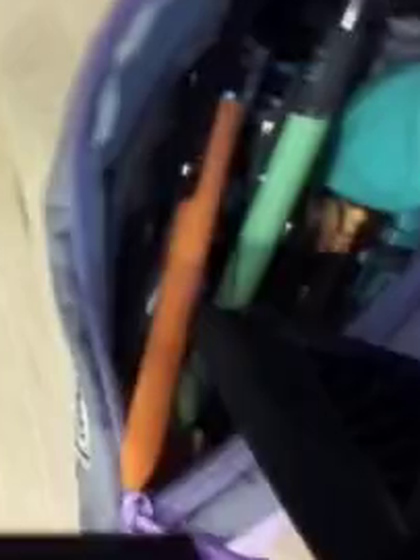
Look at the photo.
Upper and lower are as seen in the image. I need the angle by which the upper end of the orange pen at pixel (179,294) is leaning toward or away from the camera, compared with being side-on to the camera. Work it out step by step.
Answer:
Ends: upper (232,91); lower (128,489)
Axis, lower to upper (right, down, forward): [0.23, -0.97, 0.08]
Result: away from the camera by 3°
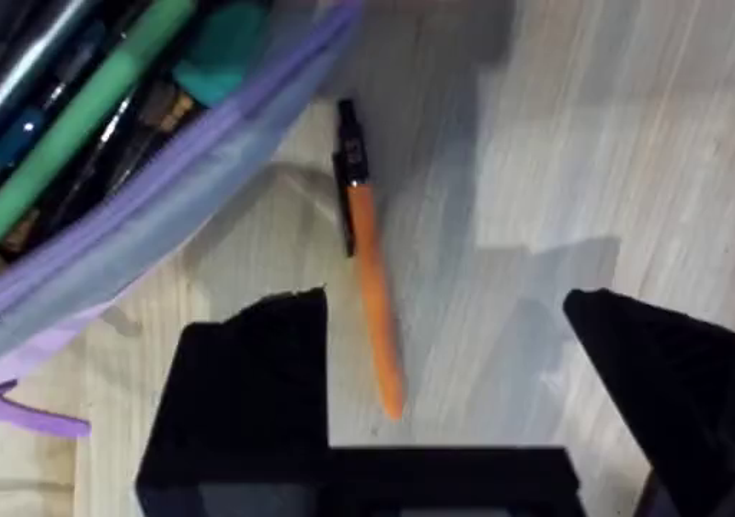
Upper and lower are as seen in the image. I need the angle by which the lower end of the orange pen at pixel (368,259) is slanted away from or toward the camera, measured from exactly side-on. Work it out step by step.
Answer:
Ends: lower (398,418); upper (339,100)
Axis, upper to lower (right, down, forward): [0.18, 0.94, 0.31]
Result: away from the camera by 20°
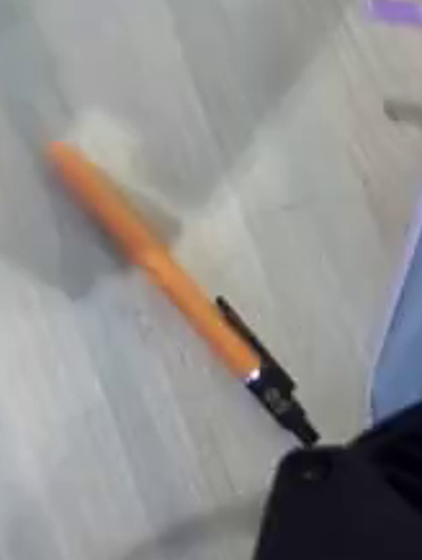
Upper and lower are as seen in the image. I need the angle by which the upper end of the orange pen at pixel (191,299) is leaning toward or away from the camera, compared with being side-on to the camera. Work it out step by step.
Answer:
Ends: upper (51,146); lower (318,437)
Axis, lower to upper (right, down, forward): [-0.63, -0.73, 0.26]
Result: away from the camera by 15°
